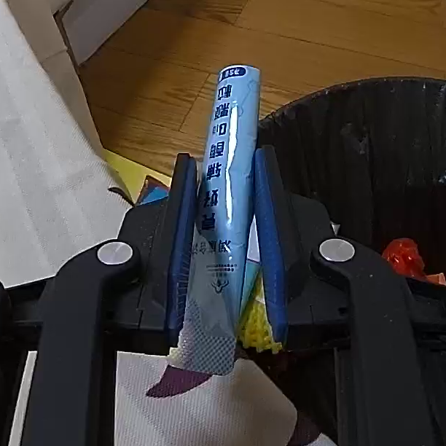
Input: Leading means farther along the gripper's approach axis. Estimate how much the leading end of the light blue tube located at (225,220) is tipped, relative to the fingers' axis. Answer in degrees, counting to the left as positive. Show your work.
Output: Ends: upper (240,65); lower (208,373)
Axis, lower to upper (right, down, forward): [0.10, -0.93, 0.36]
Fingers: [-0.01, -0.60, 0.80]
Result: -7
